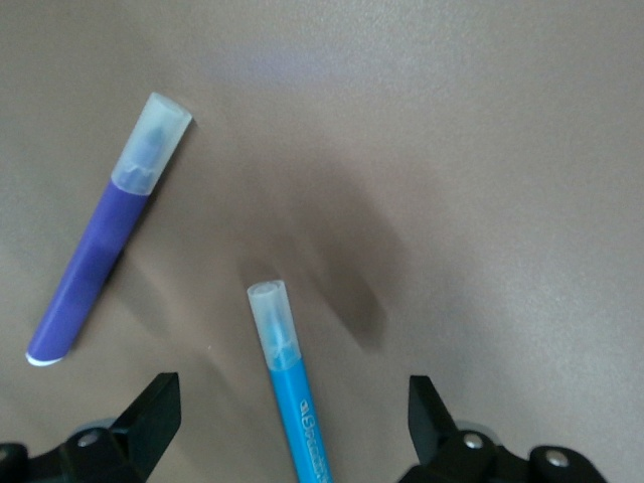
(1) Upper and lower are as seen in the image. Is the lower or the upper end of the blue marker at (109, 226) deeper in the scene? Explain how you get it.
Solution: Ends: upper (171, 100); lower (41, 366)
Axis, lower to upper (right, down, forward): (0.54, -0.80, -0.27)
Result: the lower end
